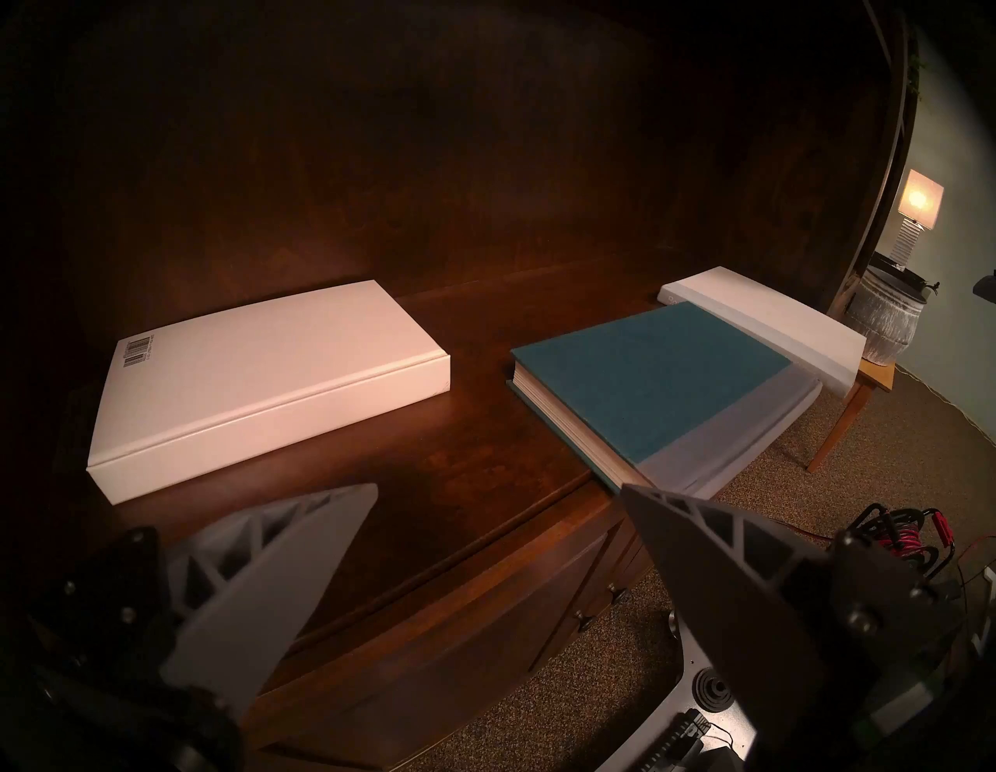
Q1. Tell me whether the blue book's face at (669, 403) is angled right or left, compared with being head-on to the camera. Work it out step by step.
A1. Normal (right, down, forward): [0.10, -0.77, -0.63]
Result: Right

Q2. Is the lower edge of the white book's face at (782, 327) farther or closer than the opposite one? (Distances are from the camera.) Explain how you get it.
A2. Normal (right, down, forward): [0.09, -0.78, -0.62]
Result: Closer

